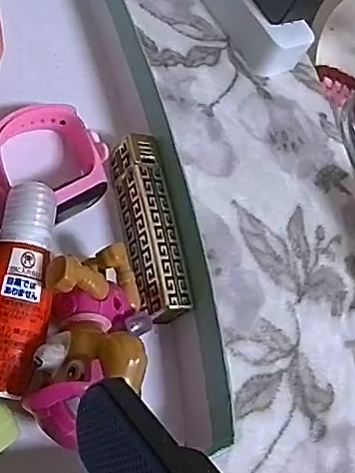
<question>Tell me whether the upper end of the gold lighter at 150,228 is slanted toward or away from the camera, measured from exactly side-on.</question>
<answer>Away from the camera.</answer>
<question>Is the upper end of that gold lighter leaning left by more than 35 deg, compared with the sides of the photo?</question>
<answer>No.</answer>
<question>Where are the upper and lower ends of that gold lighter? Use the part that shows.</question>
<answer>126,135 and 170,321</answer>
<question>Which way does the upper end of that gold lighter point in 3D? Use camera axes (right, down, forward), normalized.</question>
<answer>x=-0.24, y=-0.90, z=0.36</answer>
